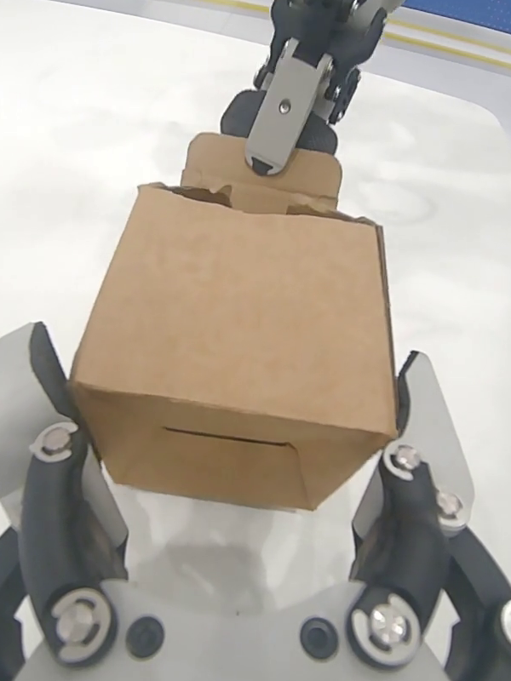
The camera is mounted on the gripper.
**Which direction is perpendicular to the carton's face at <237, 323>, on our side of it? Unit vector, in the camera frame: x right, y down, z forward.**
(0.11, -0.62, -0.78)

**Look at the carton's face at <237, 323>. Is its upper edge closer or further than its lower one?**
further

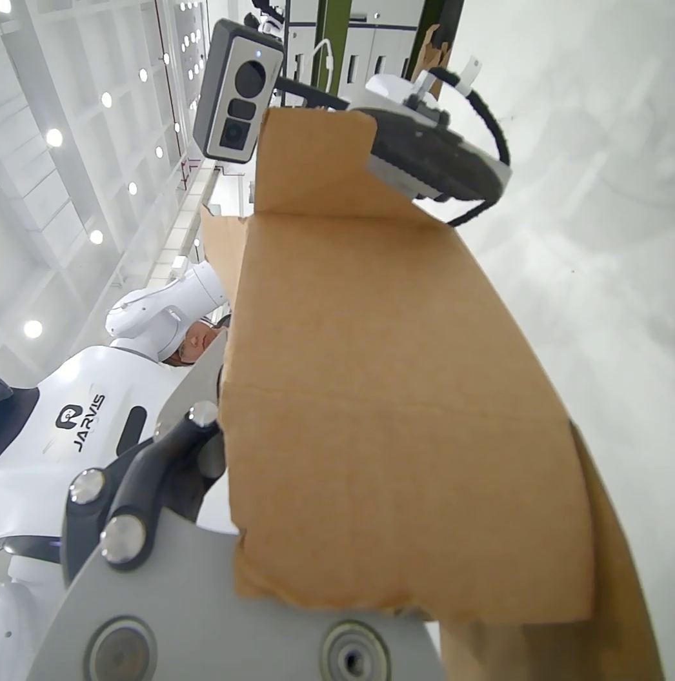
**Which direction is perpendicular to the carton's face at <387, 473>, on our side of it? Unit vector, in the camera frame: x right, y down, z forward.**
(0.23, -0.41, -0.88)

